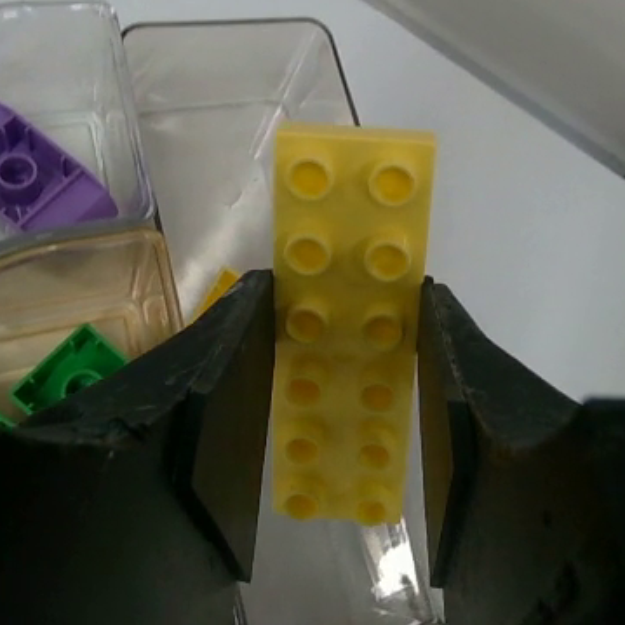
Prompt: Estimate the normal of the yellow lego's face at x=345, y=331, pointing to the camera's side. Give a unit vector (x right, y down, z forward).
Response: x=-0.11, y=0.40, z=-0.91

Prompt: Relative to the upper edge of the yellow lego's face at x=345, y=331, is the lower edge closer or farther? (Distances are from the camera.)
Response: farther

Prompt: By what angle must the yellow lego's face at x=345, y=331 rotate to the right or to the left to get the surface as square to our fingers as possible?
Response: turn it right by 1°

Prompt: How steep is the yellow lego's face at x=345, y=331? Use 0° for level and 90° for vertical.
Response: 44°

